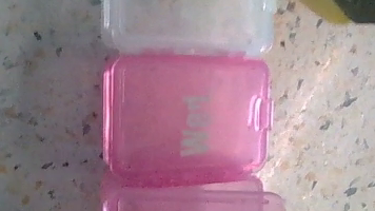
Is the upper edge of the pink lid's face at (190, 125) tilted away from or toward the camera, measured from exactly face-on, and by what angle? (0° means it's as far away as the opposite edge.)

8 degrees toward the camera

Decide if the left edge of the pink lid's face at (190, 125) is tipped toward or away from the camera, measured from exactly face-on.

toward the camera

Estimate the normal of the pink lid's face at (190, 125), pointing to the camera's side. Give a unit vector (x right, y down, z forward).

[0.31, 0.09, -0.95]

